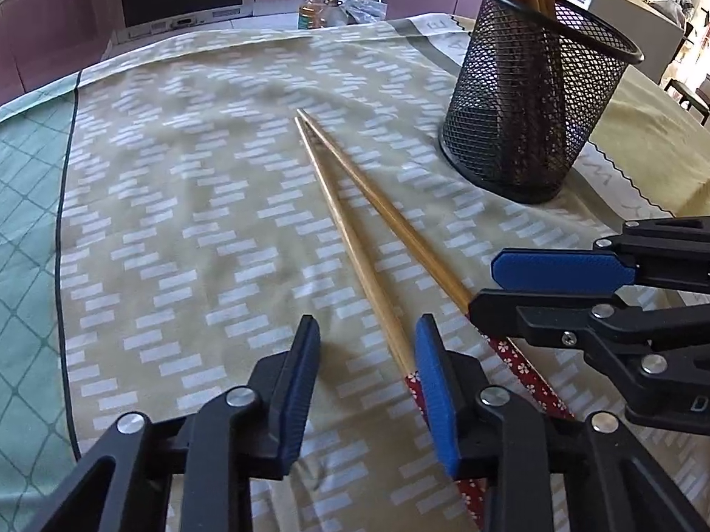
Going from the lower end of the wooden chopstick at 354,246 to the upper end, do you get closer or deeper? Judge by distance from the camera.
deeper

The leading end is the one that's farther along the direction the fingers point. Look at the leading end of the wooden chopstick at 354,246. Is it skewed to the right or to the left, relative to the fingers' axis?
to the left

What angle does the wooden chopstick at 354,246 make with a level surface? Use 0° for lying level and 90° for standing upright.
0 deg

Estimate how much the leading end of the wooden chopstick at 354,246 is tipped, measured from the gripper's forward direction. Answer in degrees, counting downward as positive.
-40

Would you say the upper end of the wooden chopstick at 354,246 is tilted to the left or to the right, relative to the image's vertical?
to the left

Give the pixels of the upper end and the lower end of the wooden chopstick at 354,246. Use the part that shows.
295,117 and 413,375

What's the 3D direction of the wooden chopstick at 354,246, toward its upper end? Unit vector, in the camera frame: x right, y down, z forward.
(-0.36, -0.81, 0.46)

